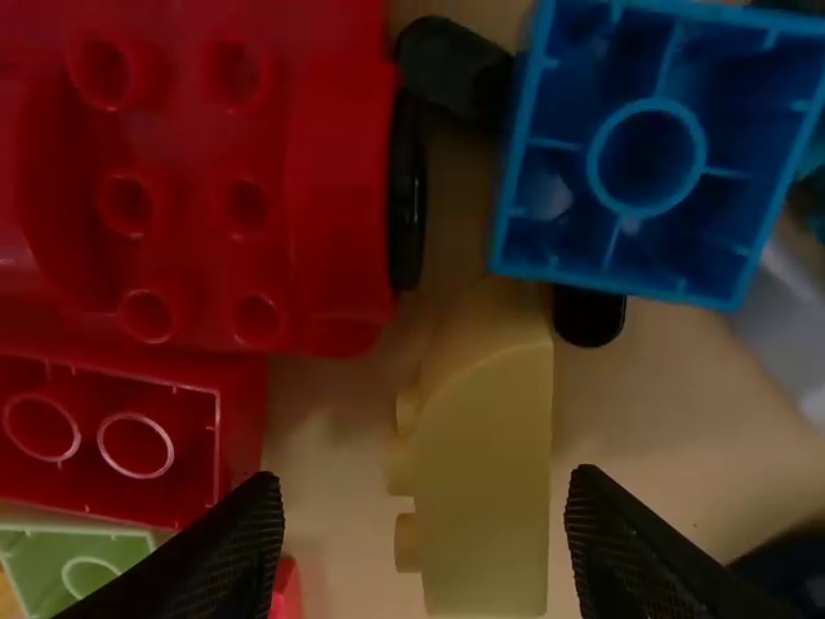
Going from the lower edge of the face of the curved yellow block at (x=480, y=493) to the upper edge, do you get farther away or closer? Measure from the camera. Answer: closer
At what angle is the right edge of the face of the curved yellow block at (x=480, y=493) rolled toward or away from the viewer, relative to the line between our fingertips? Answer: 2 deg toward
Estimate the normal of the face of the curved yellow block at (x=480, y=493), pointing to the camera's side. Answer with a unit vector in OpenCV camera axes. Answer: (-0.05, 0.40, -0.92)
